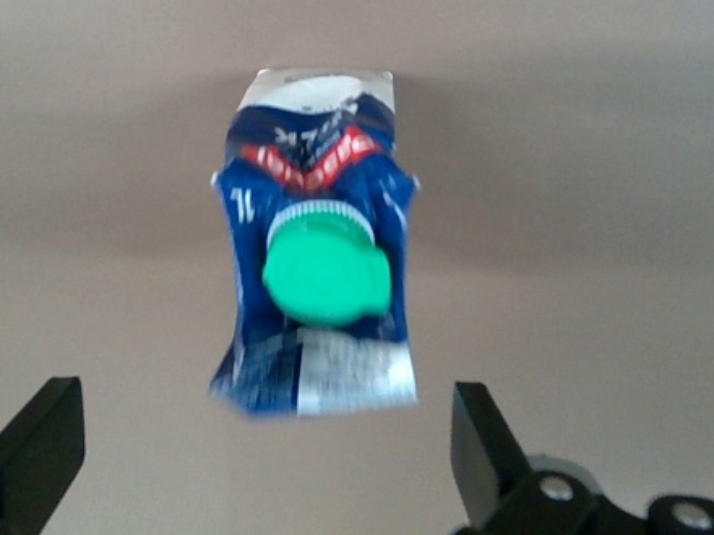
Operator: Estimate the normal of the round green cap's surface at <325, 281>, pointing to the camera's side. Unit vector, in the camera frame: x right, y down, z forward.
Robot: [-0.07, 0.48, -0.88]
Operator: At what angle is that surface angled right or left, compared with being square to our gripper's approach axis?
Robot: 8 degrees left
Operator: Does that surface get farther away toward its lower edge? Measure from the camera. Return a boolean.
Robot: true
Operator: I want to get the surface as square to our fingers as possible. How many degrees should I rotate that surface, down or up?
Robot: turn it 13 degrees up
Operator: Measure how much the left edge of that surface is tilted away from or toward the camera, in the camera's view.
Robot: 8 degrees away
